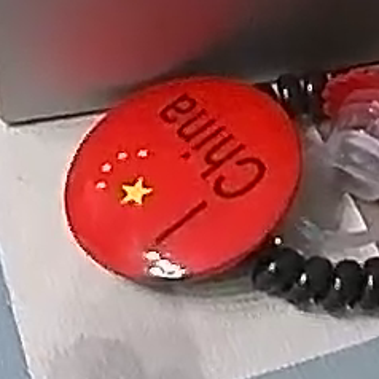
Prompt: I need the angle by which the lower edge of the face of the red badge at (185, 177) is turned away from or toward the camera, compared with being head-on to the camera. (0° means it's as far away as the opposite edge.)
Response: 33 degrees toward

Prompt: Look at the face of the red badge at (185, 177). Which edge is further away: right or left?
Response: left

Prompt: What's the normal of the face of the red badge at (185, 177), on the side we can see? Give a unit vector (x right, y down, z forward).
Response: x=-0.27, y=-0.52, z=-0.81

